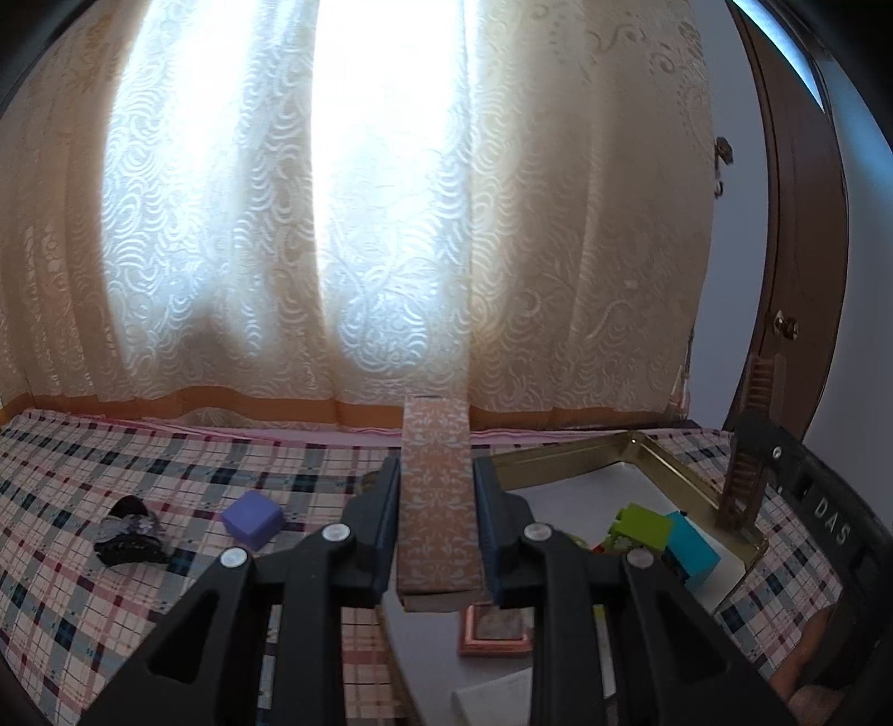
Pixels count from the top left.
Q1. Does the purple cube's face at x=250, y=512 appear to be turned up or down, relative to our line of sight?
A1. up

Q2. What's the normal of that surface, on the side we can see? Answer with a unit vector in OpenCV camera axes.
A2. [0.10, -0.93, -0.36]

